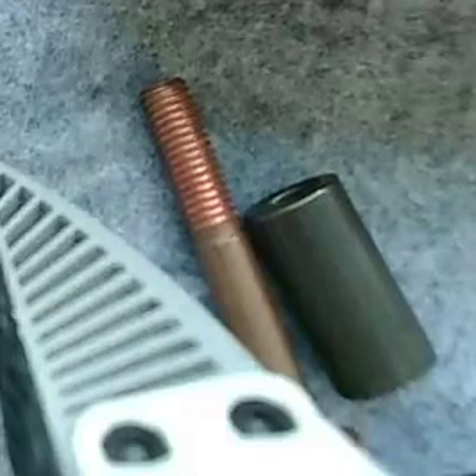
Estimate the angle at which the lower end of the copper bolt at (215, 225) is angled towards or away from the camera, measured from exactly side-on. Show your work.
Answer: Ends: lower (277, 386); upper (159, 82)
Axis, upper to lower (right, down, forward): [0.33, 0.94, 0.10]
Result: away by 5°
